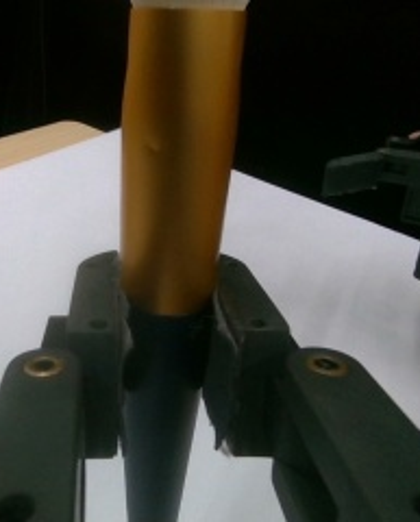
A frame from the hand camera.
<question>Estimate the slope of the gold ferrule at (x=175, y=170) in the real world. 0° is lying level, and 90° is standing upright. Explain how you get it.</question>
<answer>Ends: lower (x=164, y=314); upper (x=186, y=9)
Axis, upper to lower (right, down, forward): x=-0.10, y=0.93, z=0.35
Up: x=0.26, y=-0.81, z=-0.52
Result: 75°</answer>
